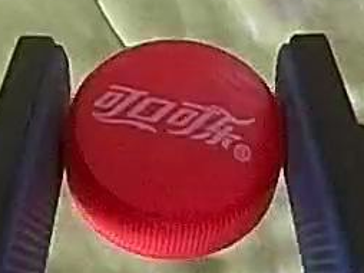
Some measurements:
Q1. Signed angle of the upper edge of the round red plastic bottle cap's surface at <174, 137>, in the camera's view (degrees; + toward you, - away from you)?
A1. -30

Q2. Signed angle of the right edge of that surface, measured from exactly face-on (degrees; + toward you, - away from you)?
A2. -3

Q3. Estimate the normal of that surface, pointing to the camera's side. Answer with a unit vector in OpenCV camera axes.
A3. x=0.05, y=-0.50, z=-0.86

